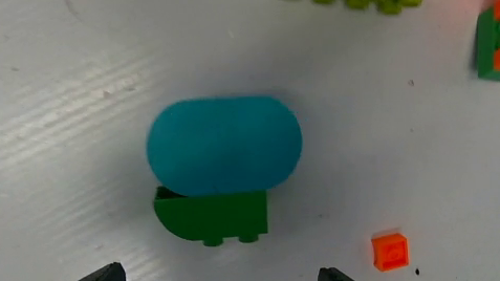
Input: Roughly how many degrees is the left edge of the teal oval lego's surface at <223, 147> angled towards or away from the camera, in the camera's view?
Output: Towards by 5 degrees.
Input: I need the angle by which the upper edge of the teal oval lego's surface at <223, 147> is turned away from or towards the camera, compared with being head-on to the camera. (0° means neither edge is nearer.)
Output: Towards by 6 degrees.
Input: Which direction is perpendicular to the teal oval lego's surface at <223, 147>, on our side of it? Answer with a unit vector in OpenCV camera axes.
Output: [0.15, 0.09, -0.98]
